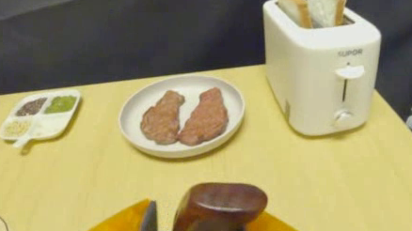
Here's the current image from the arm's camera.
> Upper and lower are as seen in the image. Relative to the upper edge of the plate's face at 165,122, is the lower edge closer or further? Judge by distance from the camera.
closer
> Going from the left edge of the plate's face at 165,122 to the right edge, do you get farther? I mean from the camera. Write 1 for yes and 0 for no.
0
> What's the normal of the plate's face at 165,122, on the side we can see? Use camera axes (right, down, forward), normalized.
(-0.16, -0.74, -0.66)
